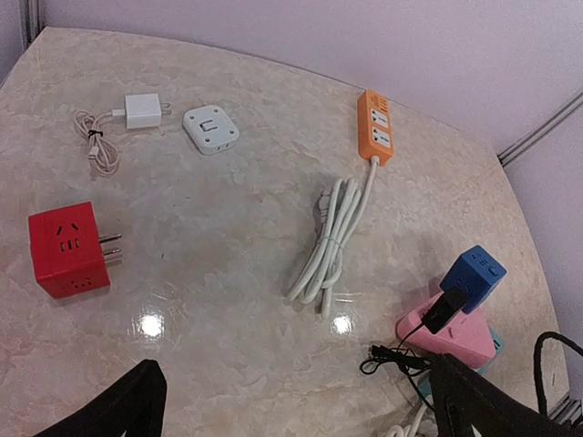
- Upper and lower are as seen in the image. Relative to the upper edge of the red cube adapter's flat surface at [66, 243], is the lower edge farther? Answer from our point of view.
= Nope
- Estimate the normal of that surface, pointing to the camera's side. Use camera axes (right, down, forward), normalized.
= [0.40, -0.46, -0.80]
